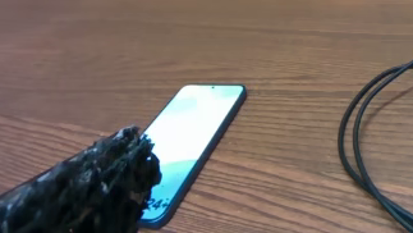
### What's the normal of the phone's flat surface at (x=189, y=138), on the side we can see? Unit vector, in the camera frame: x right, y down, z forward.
[-0.29, -0.76, -0.58]

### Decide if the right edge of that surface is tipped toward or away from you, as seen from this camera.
Toward me

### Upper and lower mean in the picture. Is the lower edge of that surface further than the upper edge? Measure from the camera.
No

